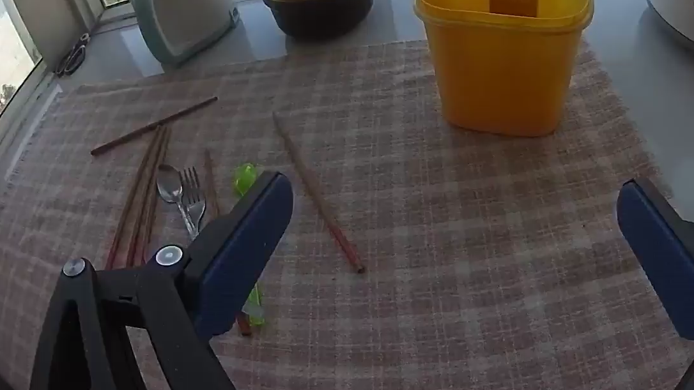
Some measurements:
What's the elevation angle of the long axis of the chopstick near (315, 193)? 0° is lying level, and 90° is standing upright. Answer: 2°
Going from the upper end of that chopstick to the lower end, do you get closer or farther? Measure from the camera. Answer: closer
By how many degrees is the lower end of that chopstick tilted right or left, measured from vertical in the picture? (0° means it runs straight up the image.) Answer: right by 29°
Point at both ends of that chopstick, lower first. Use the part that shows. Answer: (363, 272) and (273, 111)
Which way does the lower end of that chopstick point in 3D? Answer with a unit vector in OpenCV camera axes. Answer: [0.42, 0.67, -0.61]
